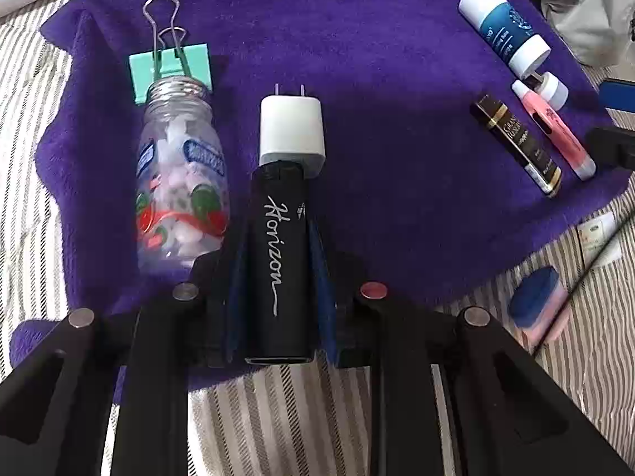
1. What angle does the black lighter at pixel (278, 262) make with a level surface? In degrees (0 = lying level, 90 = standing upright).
8 deg
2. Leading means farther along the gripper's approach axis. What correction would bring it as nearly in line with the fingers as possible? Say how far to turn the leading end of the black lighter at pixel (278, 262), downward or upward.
Turn it 38 deg down
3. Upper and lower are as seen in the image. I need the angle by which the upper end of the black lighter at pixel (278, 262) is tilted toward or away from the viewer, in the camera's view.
18 deg away
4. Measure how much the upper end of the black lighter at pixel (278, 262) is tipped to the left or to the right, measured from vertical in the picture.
3 deg left
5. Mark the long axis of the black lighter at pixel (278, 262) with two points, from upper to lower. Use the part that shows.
(273, 161) and (284, 363)
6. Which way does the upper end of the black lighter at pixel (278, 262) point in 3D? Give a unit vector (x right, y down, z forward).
x=-0.10, y=-0.94, z=0.34
